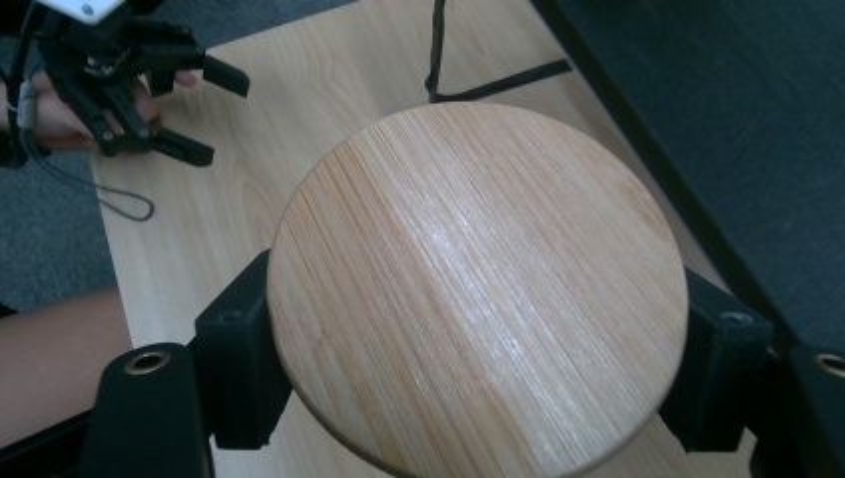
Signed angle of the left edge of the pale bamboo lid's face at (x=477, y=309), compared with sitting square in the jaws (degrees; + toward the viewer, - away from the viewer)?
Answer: -1
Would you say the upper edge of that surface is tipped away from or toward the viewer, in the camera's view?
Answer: away from the viewer
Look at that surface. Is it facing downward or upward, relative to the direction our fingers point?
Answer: upward
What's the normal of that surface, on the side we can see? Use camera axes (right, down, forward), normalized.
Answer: (-0.01, -0.46, -0.89)
